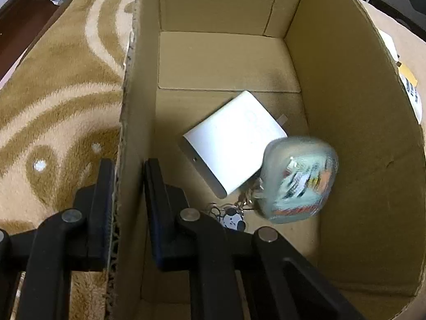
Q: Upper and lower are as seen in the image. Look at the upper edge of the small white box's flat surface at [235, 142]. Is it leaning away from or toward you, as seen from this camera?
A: away from me
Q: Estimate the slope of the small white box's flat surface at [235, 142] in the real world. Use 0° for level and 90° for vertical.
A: 4 deg
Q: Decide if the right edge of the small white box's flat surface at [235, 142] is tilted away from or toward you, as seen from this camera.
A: away from me
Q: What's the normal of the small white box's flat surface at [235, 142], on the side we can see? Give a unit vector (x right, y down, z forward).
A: [0.15, -0.28, -0.95]
